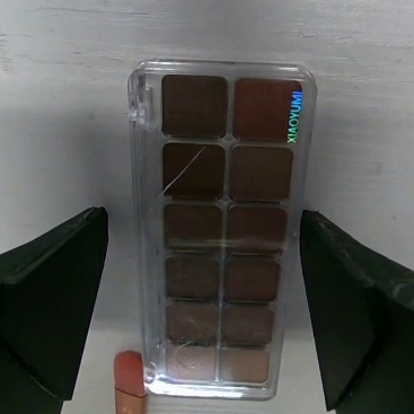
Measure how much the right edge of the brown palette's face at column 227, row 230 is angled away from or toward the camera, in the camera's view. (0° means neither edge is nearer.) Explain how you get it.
Normal (right, down, forward): (-0.05, 0.51, -0.86)
Result: toward by 1 deg
